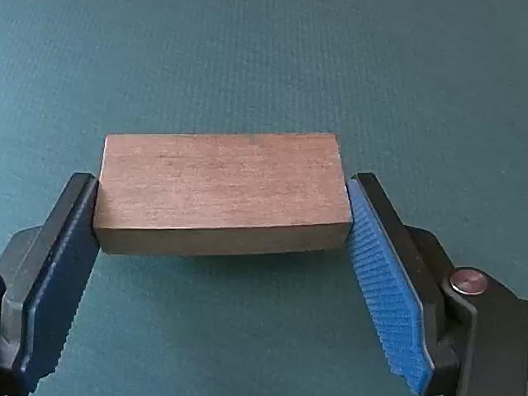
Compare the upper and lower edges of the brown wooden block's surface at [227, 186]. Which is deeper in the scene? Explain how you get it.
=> Normal (right, down, forward): (0.06, -0.45, -0.89)
Result: Upper
